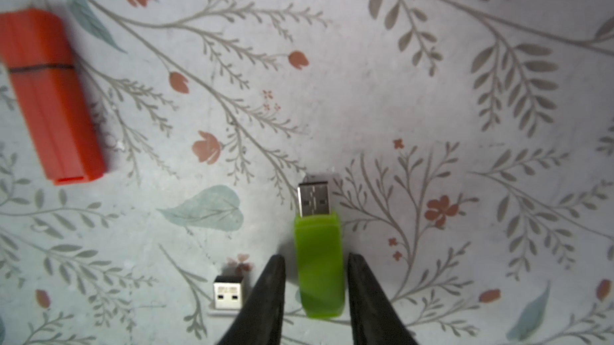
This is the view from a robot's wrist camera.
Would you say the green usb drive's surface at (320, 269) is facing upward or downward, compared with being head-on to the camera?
down
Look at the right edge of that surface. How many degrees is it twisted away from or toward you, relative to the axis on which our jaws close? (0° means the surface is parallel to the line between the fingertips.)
3° away
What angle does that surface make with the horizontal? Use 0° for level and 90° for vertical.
2°
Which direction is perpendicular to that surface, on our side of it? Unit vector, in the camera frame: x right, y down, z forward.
[0.00, 0.33, -0.95]
